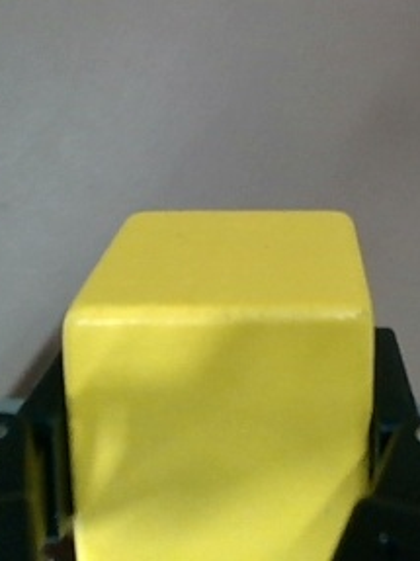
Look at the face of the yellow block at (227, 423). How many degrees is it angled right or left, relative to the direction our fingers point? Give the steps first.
Normal (right, down, forward): x=-0.05, y=0.31, z=-0.95
Fingers: x=0.09, y=-0.35, z=0.93
Result: 2 degrees right
